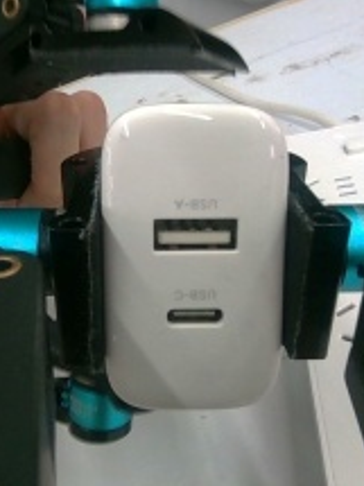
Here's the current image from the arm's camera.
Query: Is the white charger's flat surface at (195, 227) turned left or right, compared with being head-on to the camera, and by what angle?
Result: right by 4 deg
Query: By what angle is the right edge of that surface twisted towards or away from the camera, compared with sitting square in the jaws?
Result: towards the camera by 2 deg
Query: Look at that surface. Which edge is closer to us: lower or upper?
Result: the upper edge
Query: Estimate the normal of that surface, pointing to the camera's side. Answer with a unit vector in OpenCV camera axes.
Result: [0.05, 0.17, -0.98]
